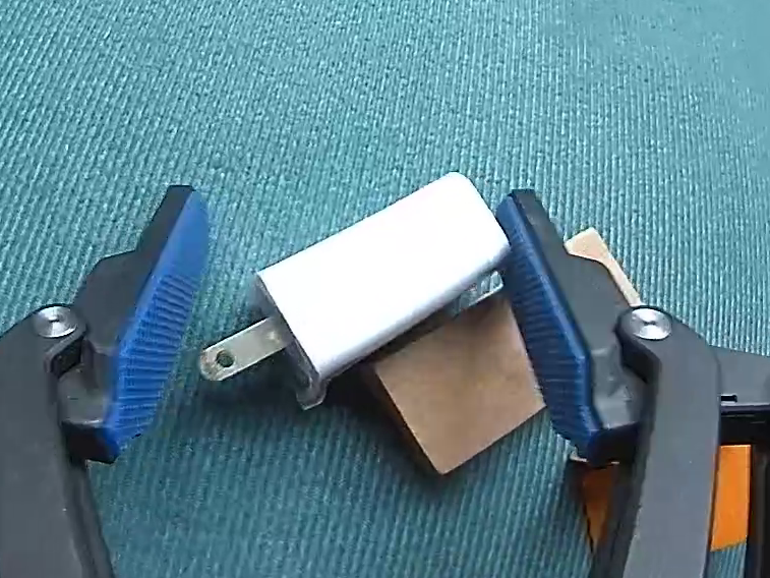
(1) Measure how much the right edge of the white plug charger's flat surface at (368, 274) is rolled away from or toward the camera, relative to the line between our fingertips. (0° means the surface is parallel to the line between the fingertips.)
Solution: Away by 3°.
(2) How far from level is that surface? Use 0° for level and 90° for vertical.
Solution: 9°.
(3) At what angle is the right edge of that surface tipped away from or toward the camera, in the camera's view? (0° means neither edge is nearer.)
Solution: Away by 5°.
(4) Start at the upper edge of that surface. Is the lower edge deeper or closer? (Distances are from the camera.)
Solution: Closer.
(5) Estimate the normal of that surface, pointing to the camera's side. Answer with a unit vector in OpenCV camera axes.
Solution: x=0.11, y=-0.24, z=-0.96
